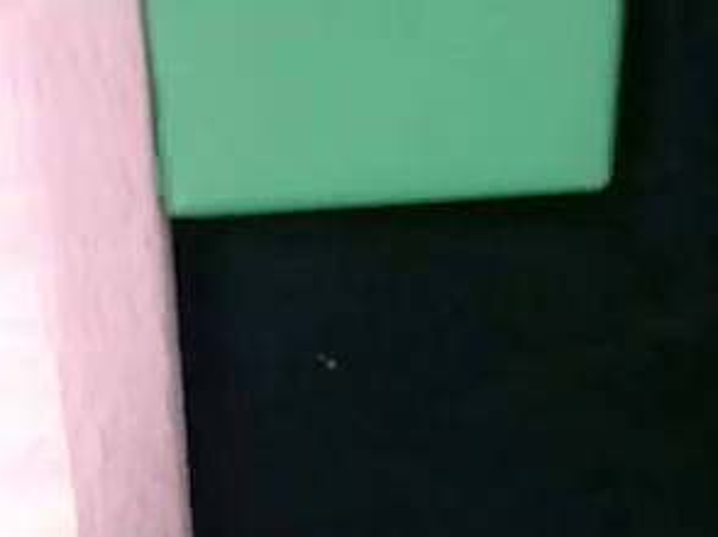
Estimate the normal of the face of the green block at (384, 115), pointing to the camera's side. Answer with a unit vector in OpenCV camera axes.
x=0.03, y=0.20, z=-0.98
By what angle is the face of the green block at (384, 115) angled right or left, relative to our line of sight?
3 degrees right
